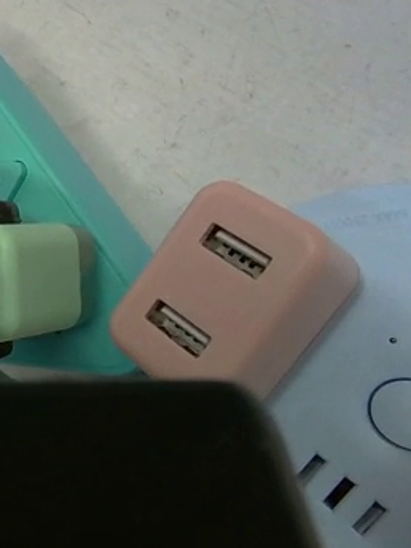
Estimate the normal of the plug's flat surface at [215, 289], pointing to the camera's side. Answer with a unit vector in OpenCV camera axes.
(-0.28, -0.14, -0.95)
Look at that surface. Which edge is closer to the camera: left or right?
the right edge
